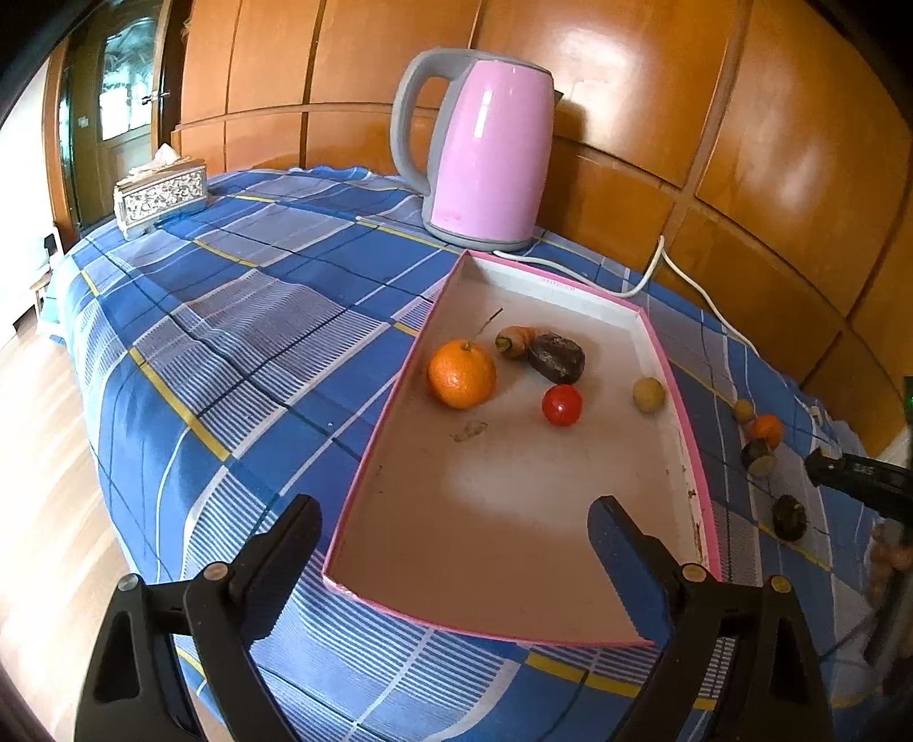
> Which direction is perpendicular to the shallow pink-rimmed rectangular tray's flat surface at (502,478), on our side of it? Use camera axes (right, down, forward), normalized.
[0.19, -0.72, -0.67]
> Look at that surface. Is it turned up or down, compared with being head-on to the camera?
up
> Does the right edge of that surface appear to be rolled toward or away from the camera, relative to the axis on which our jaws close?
away from the camera
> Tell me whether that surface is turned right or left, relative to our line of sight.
right
